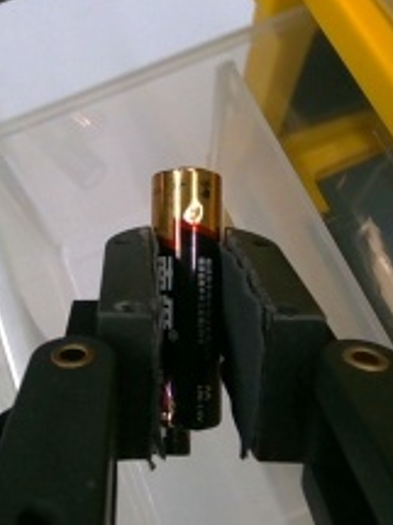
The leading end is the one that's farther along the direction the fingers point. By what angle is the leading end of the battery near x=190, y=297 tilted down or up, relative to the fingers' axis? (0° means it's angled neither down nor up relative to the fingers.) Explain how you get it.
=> Ends: upper x=186, y=167; lower x=193, y=436
Axis, lower to upper (right, down, forward): (-0.03, -0.97, 0.22)
Fingers: (-0.11, -0.36, 0.93)
Result: up by 56°
